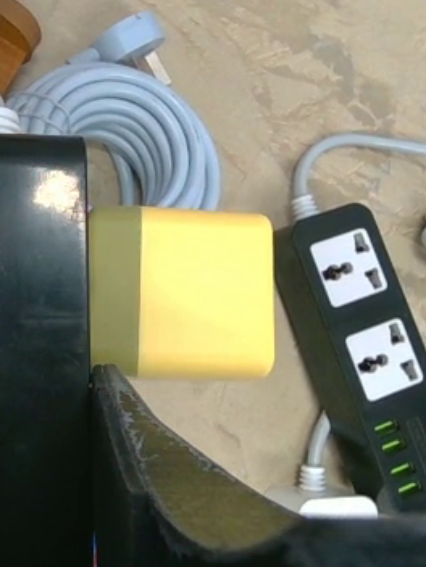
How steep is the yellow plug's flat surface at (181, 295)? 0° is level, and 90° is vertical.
17 degrees.
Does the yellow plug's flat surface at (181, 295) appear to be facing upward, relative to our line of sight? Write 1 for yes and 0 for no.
1
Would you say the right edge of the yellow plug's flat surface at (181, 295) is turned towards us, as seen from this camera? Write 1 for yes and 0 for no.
0
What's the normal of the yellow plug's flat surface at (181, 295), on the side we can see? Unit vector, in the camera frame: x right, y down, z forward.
(0.25, -0.17, -0.95)
